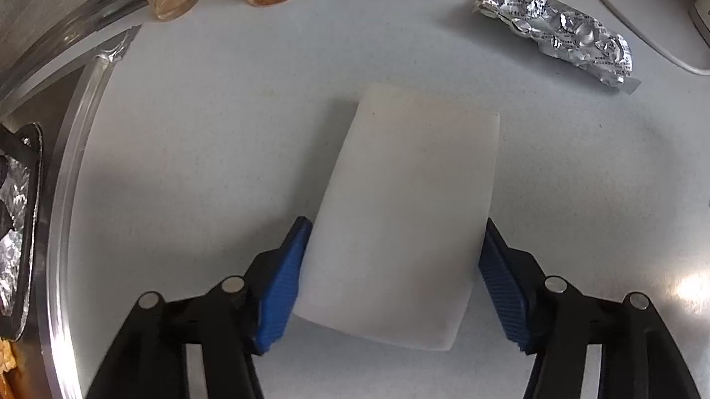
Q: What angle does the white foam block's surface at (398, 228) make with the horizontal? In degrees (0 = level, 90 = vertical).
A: 2°
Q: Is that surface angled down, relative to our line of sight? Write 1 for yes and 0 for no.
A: 0
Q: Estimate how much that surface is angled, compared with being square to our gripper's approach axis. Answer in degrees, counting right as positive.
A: 1
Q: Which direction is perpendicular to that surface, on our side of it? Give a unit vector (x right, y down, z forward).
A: [-0.08, -0.28, -0.96]
